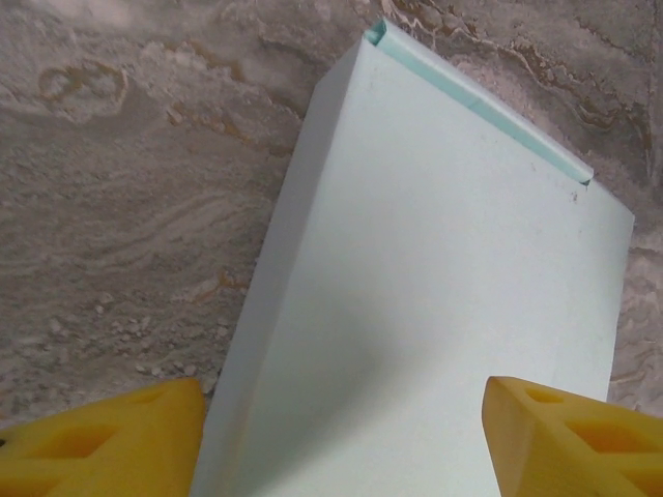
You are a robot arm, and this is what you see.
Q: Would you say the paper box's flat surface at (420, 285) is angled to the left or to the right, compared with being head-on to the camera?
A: right
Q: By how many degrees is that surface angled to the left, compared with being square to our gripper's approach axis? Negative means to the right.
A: -31
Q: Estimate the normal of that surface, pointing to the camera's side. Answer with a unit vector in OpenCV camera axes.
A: (0.45, -0.03, -0.89)
